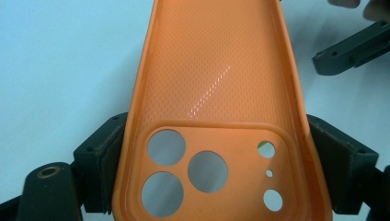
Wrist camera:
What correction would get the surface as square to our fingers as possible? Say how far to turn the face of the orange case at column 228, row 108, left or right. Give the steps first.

Normal (right, down, forward): (0.00, -0.47, -0.88)
Fingers: (0.00, -0.30, 0.95)
Result: 0 deg.

